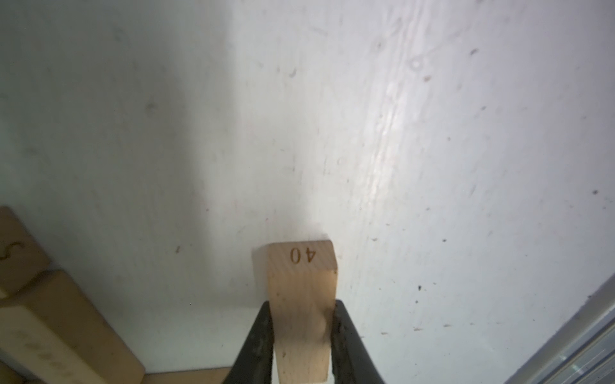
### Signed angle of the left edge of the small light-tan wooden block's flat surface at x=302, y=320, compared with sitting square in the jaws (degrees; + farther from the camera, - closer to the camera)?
-2

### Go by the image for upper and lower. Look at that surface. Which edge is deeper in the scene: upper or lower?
lower

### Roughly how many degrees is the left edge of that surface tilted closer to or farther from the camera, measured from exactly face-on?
3 degrees closer

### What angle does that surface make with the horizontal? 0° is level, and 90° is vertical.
4 degrees

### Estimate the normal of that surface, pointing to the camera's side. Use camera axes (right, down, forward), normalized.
x=0.05, y=0.44, z=-0.90

